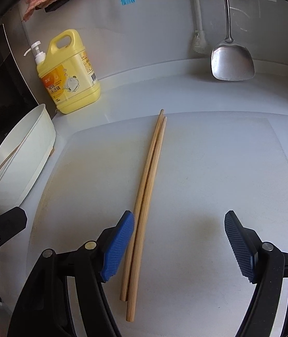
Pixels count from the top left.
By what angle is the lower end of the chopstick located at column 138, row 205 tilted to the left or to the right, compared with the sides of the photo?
left by 12°
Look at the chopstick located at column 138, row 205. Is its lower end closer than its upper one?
yes
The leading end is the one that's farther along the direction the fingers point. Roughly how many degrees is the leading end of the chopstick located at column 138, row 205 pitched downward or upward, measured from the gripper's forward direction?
up by 43°
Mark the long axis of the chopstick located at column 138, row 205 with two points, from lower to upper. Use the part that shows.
column 123, row 301 and column 163, row 109
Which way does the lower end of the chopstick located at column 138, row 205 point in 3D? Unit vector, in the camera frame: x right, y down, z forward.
(-0.21, 0.82, -0.53)
